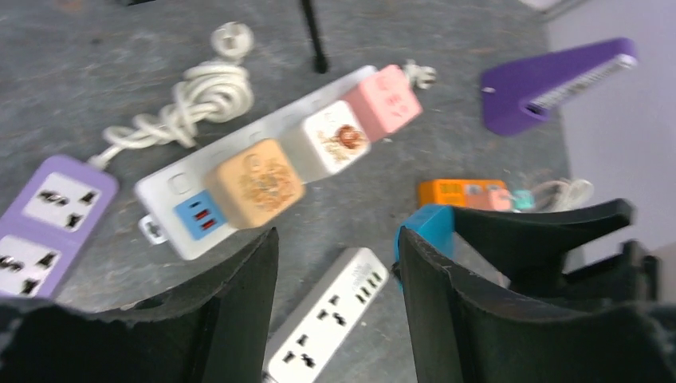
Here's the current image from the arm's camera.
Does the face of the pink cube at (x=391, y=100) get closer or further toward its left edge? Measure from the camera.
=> closer
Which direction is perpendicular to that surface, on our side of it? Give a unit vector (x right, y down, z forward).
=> (0.51, -0.13, -0.85)
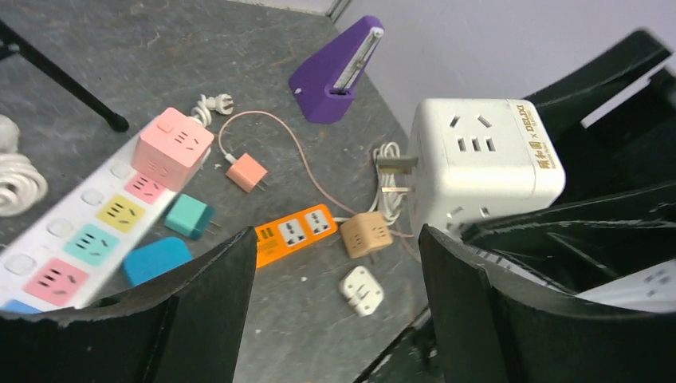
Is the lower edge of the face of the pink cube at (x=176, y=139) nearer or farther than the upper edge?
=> nearer
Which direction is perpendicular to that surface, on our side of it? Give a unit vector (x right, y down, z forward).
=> (0.58, -0.44, -0.69)
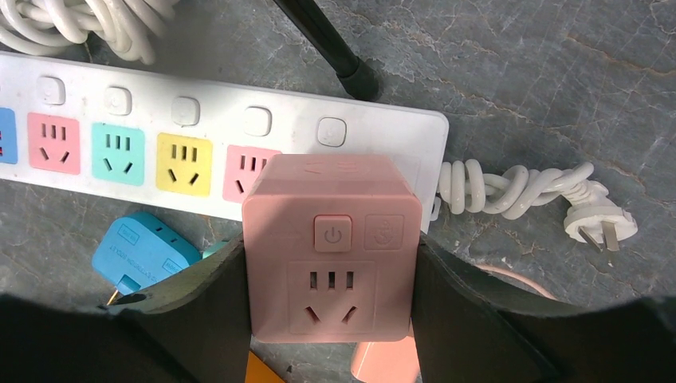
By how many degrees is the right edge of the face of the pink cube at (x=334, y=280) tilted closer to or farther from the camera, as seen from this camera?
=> 2° farther from the camera
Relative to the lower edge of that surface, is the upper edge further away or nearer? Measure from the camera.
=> nearer
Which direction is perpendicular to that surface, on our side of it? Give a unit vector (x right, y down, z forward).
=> (0.05, 0.24, -0.97)
